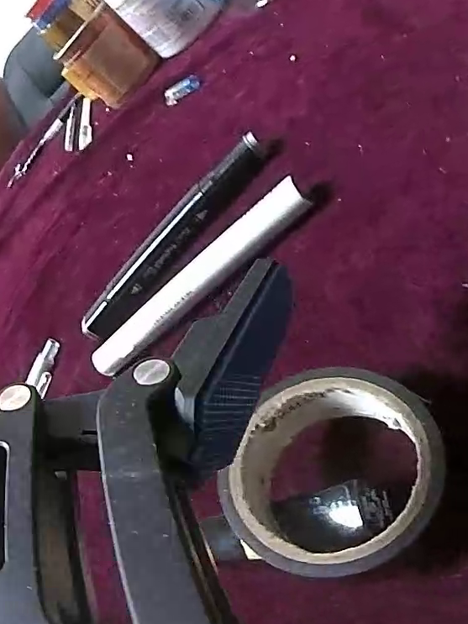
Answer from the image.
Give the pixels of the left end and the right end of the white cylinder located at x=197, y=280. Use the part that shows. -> x=96, y=369 and x=301, y=191
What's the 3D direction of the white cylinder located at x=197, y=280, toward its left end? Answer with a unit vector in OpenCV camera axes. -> x=-0.68, y=0.55, z=0.48
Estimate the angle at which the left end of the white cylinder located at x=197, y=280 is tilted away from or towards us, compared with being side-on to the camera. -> 32° away
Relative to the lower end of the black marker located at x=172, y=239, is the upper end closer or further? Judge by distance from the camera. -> closer
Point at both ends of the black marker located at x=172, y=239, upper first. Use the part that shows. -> x=260, y=143 and x=89, y=338
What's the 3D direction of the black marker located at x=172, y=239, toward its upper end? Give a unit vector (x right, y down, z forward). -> x=0.64, y=-0.67, z=-0.38
